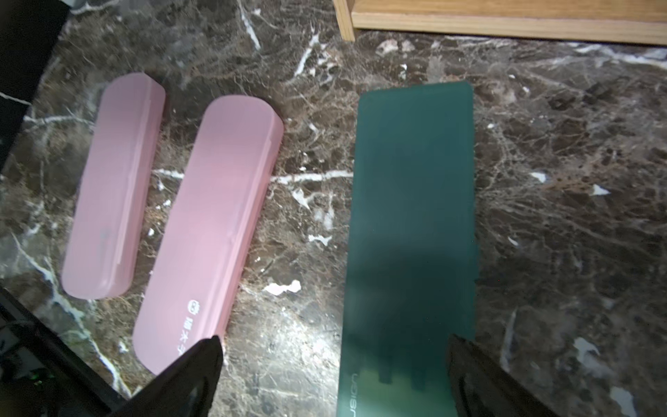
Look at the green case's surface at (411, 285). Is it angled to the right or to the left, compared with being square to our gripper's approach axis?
Left.
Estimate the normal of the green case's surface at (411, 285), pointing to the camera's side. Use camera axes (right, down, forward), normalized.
(-0.31, -0.24, -0.92)
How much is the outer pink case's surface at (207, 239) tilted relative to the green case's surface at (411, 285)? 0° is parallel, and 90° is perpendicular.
3°.
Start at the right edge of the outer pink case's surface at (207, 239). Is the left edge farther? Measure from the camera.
Yes.
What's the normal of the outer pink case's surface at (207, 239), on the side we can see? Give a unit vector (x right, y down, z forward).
(-0.32, -0.19, -0.93)
